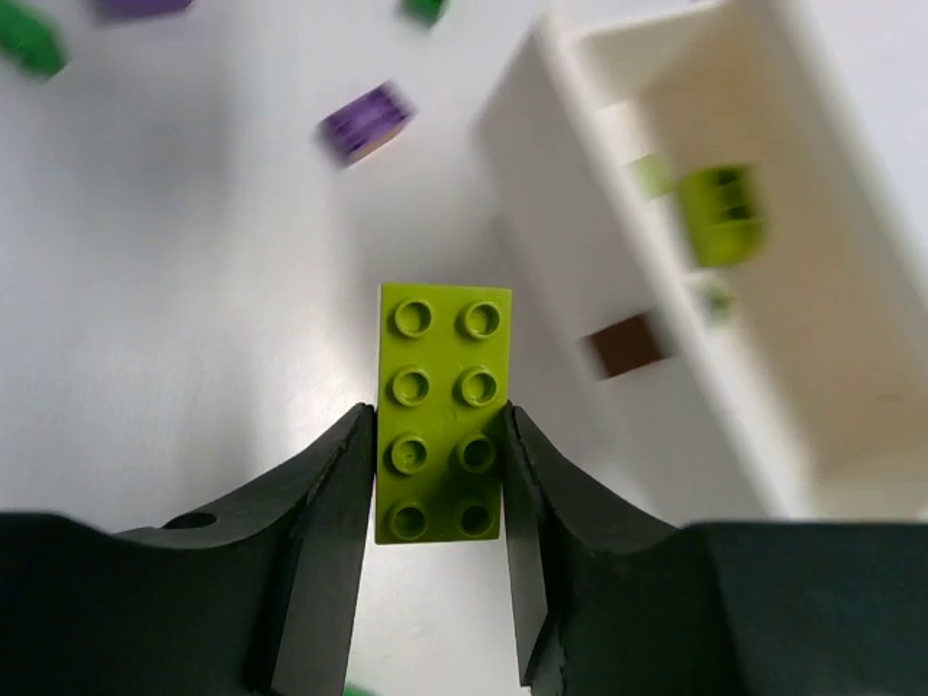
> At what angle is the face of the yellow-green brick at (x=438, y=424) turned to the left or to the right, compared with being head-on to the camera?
right by 11°
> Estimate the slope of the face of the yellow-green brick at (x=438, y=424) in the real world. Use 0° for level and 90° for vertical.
16°
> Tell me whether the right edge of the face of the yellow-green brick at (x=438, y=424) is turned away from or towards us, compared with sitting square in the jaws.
away
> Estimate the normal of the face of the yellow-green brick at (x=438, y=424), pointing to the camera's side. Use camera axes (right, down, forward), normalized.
x=0.23, y=0.02, z=-0.97
